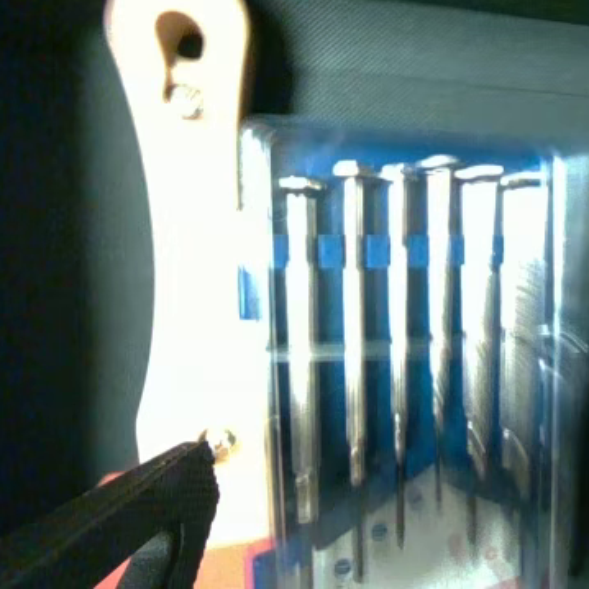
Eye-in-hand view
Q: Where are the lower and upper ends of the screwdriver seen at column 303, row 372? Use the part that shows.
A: column 309, row 587 and column 299, row 176
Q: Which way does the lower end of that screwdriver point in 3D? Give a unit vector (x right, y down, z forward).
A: [0.02, 0.99, 0.14]
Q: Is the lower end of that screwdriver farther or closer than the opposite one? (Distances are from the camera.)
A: Farther
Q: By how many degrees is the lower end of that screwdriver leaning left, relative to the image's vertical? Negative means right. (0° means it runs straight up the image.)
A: -1
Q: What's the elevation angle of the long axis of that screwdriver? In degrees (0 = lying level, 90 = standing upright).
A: 2 degrees
